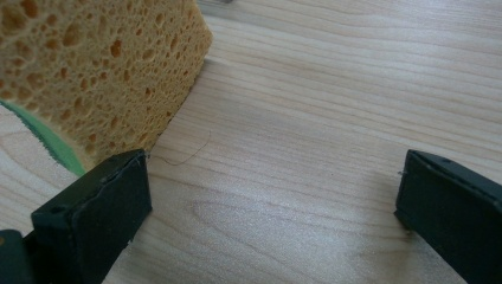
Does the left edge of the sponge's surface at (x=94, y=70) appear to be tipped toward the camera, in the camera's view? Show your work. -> Normal (right, down, forward): (0.90, 0.36, -0.23)
Result: Yes.
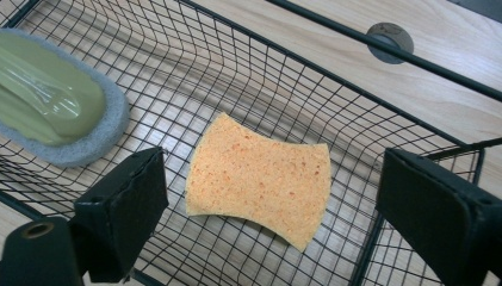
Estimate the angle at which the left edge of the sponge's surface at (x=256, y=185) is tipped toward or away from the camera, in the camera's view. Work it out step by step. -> Normal (right, down, forward): (0.07, -0.29, -0.95)
Result: 5° toward.
